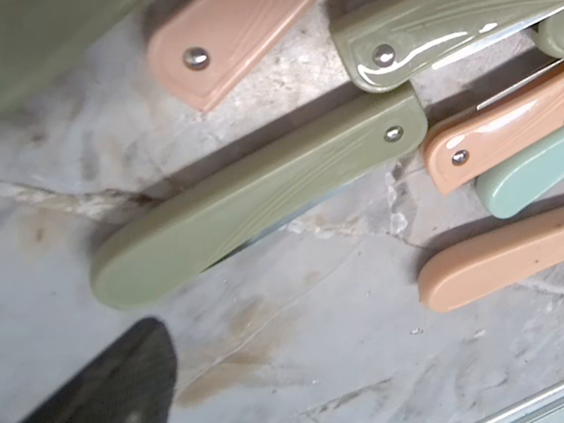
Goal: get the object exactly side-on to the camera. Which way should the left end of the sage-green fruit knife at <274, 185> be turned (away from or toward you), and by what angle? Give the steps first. Ends: left <93, 291>; right <418, 102>
Axis, right to left (right, down, forward): (-0.86, 0.45, 0.26)
Result: Turn it 16° toward me
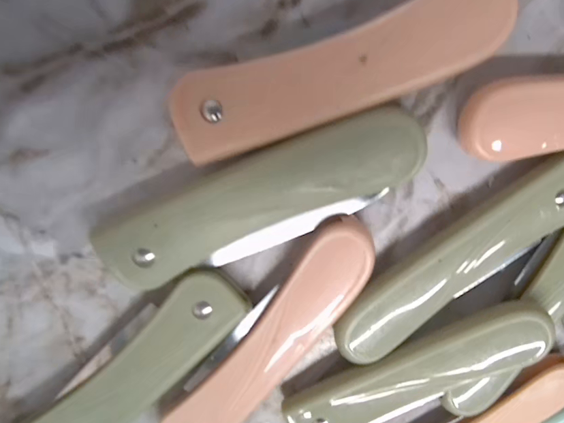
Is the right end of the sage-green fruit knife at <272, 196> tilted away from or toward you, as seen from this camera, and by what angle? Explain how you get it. Ends: right <424, 134>; left <102, 265>
Axis, left to right (right, down, forward): (0.93, -0.36, -0.10)
Result: 7° toward me
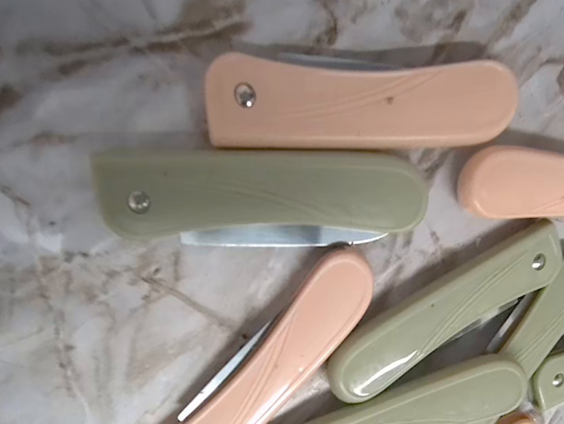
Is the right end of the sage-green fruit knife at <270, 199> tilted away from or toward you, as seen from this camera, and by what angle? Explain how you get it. Ends: right <426, 200>; left <95, 197>
Axis, left to right (right, down, forward): (0.99, -0.02, 0.17)
Result: 9° away from me
